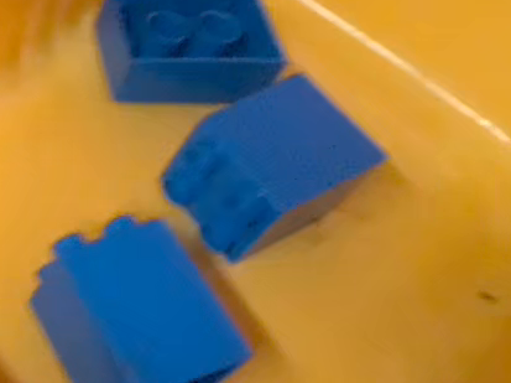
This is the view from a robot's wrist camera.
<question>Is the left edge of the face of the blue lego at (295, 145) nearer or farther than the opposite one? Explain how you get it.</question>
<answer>Normal (right, down, forward): (0.42, -0.50, -0.76)
Result: Nearer.</answer>
